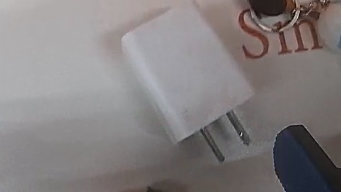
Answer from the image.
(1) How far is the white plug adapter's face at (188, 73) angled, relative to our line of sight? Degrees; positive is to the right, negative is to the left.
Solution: 7
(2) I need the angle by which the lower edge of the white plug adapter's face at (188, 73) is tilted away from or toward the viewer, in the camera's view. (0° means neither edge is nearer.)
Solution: 15 deg toward the viewer
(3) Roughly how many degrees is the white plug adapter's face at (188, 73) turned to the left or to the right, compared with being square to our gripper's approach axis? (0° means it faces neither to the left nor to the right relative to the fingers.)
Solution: 5 deg to the left
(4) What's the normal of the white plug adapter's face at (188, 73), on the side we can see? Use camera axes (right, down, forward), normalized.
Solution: [0.07, -0.19, -0.98]
